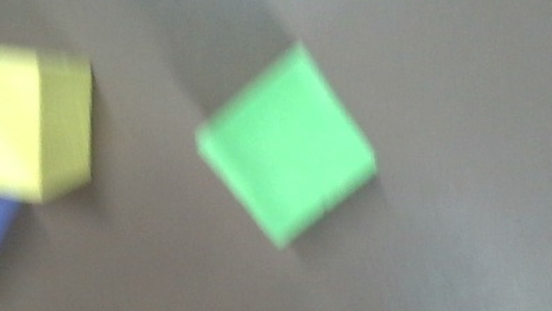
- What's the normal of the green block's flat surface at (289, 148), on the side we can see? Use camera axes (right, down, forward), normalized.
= x=-0.05, y=0.17, z=-0.98
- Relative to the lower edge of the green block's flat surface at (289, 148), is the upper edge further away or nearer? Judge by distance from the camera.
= nearer
